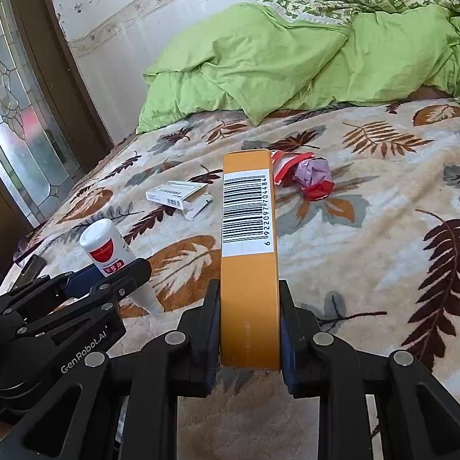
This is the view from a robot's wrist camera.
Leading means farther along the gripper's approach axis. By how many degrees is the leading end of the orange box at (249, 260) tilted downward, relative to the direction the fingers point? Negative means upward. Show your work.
Ends: upper (248, 150); lower (250, 370)
Axis, lower to upper (right, down, forward): [0.02, -0.91, 0.40]
Fingers: [0.05, -0.30, 0.95]
Result: -48
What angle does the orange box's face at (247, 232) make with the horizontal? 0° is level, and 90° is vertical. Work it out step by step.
Normal (right, down, forward): [-0.20, -0.42, -0.89]
Up: [-0.32, -0.74, -0.59]
Result: 26°
